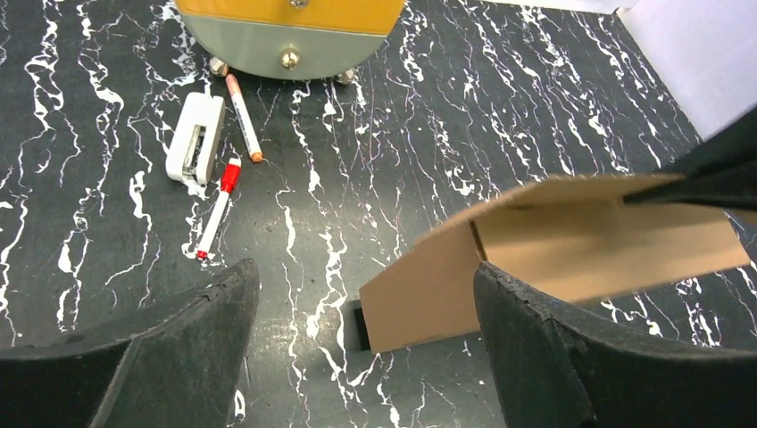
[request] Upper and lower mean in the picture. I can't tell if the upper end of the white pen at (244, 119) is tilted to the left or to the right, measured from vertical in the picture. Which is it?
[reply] To the left
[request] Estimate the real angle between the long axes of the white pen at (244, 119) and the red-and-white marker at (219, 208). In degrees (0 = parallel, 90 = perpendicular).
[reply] 32°
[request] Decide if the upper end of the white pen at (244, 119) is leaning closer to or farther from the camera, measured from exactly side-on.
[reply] Farther from the camera
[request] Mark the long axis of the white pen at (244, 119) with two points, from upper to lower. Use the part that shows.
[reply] (229, 73) and (258, 162)
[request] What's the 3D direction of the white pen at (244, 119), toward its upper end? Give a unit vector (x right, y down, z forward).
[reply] (-0.38, -0.87, 0.33)
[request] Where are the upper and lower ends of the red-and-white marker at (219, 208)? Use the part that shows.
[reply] (237, 158) and (200, 259)
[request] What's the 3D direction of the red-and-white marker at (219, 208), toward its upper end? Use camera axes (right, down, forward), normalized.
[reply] (0.16, -0.89, 0.43)
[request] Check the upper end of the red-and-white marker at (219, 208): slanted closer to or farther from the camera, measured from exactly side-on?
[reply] Farther from the camera
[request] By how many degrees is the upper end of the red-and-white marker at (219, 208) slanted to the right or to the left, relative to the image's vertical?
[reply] To the right by 21°
